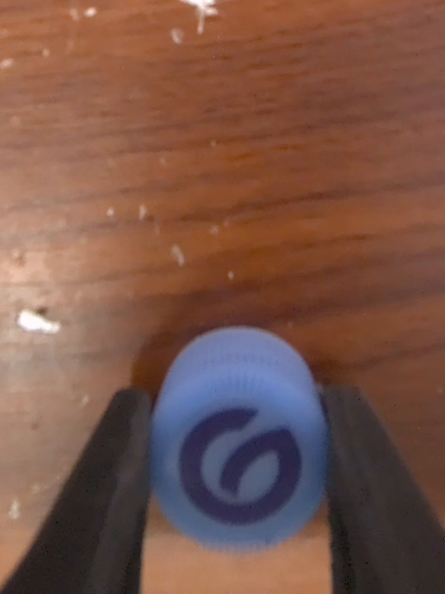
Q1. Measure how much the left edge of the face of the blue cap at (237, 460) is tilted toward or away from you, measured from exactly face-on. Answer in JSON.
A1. {"direction": "toward", "degrees": 5}

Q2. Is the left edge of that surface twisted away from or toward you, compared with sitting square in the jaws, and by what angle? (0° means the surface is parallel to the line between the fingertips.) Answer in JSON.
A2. {"direction": "toward", "degrees": 2}

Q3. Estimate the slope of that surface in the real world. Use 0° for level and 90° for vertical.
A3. 5 degrees

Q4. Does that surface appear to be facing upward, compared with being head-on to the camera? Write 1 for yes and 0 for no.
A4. 0

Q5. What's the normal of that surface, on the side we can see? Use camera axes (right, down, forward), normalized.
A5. x=0.05, y=0.35, z=-0.94

